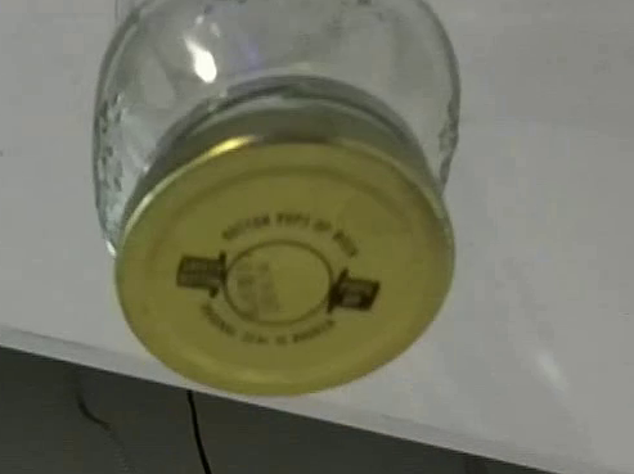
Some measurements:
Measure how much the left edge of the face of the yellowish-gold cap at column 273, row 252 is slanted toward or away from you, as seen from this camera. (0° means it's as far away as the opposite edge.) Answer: 6 degrees toward me.
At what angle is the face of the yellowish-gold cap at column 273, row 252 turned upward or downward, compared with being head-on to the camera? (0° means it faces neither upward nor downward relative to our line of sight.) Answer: 34 degrees downward.
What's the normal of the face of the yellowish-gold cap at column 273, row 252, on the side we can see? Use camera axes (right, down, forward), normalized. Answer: (0.13, 0.55, -0.83)
